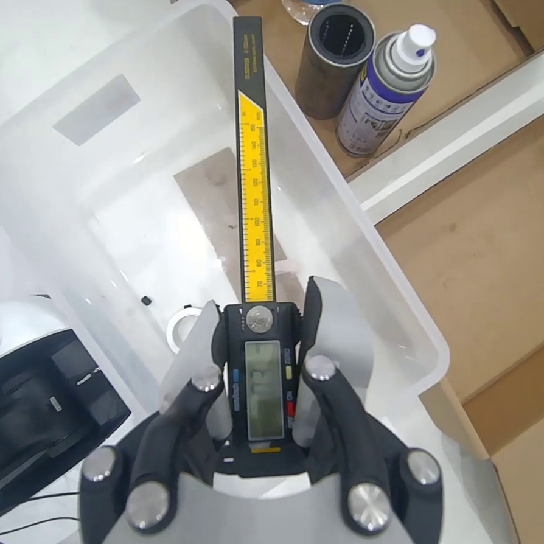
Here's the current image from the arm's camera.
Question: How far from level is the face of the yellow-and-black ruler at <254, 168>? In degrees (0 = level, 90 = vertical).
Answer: 11°

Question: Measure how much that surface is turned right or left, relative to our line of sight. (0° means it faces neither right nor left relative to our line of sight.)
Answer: 0°

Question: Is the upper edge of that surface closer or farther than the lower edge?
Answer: farther

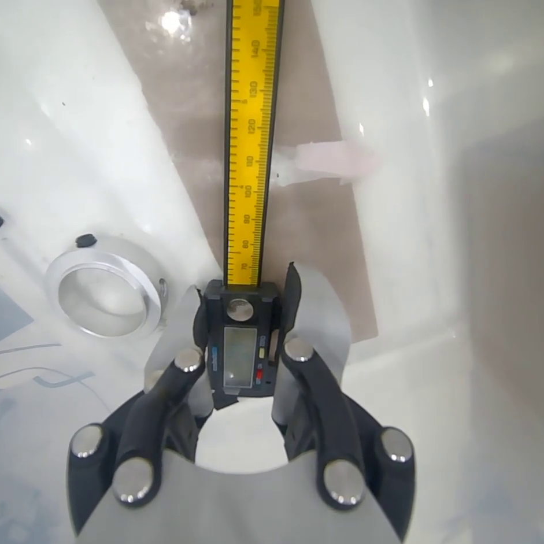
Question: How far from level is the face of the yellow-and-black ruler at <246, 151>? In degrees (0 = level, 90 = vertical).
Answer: 2°

